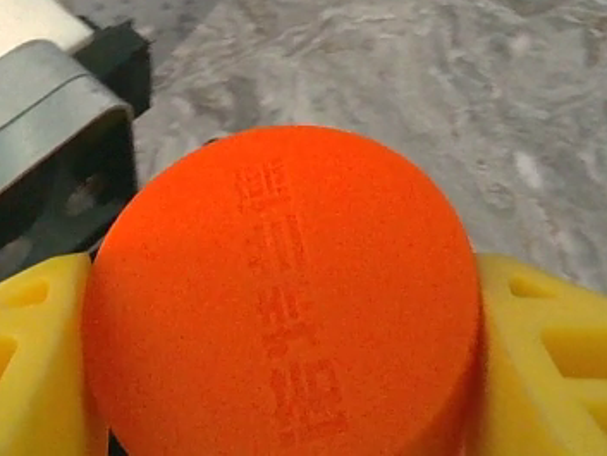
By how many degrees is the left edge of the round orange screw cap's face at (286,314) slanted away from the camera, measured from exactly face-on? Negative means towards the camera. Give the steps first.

Normal (right, down, forward): (-0.04, -0.41, -0.91)
Result: 4

